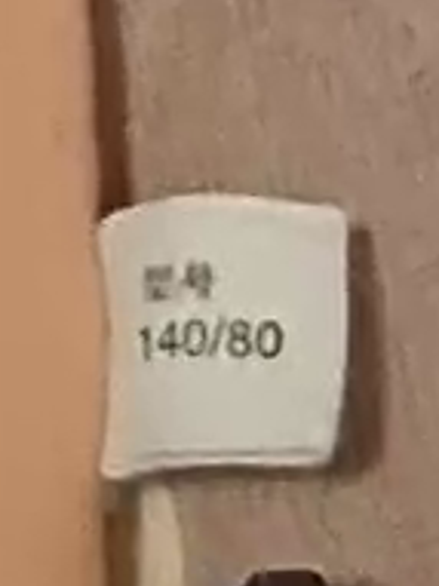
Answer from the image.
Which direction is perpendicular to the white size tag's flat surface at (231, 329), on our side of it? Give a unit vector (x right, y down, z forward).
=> [-0.33, -0.35, -0.88]
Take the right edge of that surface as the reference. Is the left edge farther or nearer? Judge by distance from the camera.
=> Farther.
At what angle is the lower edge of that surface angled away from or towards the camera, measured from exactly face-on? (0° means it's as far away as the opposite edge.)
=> 20 degrees towards the camera.
